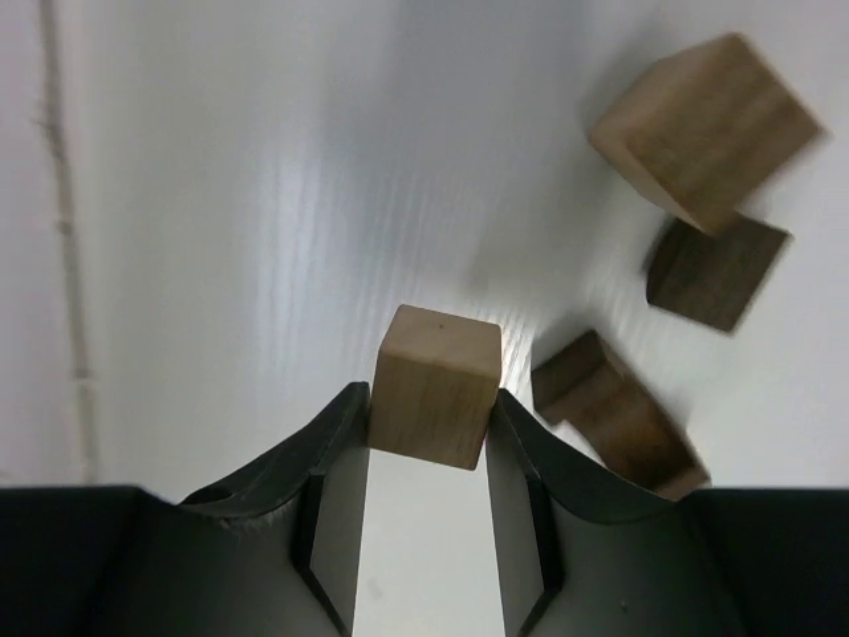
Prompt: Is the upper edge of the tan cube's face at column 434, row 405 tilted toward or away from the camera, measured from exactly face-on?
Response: toward the camera

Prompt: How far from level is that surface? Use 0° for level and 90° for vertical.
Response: 2 deg

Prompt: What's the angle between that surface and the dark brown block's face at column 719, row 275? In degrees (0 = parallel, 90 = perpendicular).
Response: 3 deg

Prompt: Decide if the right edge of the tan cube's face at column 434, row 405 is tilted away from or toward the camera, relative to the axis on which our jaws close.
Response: toward the camera

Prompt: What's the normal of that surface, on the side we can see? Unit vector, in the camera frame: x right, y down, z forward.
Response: x=-0.15, y=0.38, z=-0.91

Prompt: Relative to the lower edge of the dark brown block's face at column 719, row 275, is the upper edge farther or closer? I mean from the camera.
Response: closer

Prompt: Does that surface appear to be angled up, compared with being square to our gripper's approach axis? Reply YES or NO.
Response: YES

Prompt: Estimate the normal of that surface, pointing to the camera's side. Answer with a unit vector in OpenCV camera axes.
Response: x=-0.12, y=0.35, z=-0.93

